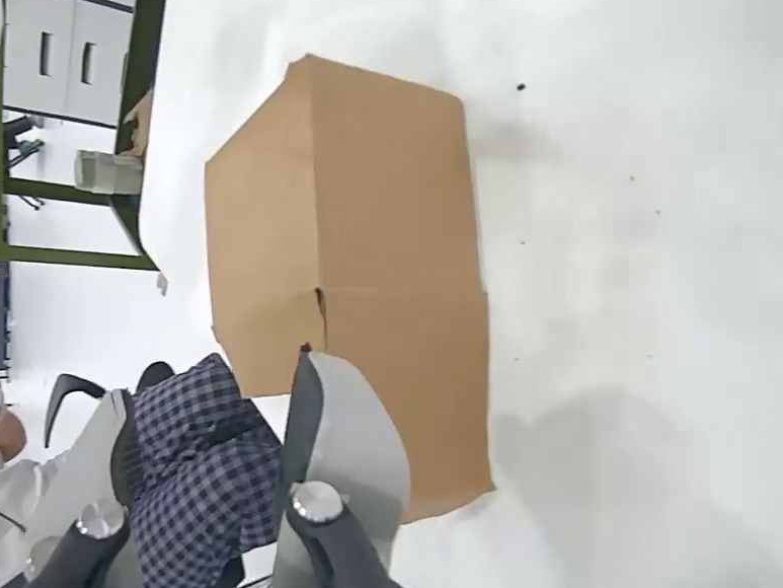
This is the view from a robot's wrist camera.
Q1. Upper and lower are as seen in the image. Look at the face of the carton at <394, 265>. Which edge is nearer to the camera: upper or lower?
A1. the lower edge

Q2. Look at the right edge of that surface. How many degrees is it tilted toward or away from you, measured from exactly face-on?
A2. 45 degrees away from me

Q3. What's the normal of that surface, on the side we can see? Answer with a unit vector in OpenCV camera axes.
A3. x=0.69, y=-0.16, z=-0.71

